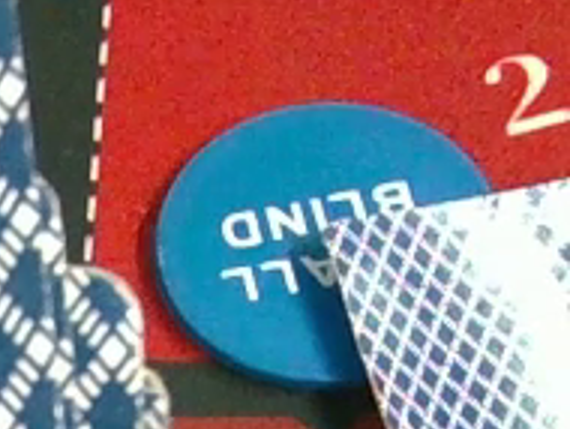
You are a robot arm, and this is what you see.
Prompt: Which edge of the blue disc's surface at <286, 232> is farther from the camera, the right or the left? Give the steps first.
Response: Normal (right, down, forward): [0.21, -0.51, -0.83]
Result: The right edge.

